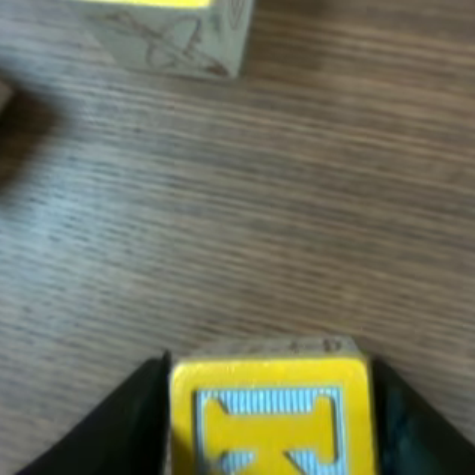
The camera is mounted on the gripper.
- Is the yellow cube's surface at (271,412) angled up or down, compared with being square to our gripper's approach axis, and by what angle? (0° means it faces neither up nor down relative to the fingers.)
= 29° up.
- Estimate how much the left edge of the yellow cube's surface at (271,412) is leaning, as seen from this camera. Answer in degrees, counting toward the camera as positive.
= -2
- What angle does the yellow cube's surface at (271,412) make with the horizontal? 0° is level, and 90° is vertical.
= 7°.
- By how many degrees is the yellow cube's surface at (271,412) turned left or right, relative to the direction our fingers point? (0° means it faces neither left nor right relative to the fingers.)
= 2° left.
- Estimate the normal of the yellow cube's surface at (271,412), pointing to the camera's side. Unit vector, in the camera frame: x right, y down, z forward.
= x=-0.10, y=0.00, z=-1.00
